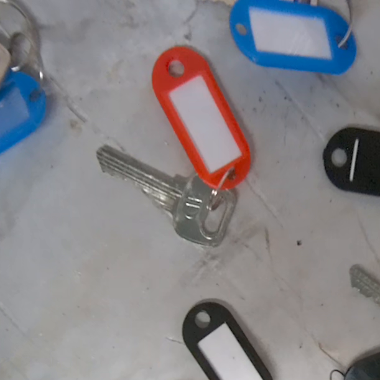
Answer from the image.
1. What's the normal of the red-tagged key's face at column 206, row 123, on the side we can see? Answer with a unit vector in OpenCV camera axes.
(-0.14, -0.21, -0.97)
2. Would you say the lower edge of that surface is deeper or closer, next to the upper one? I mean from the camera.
closer
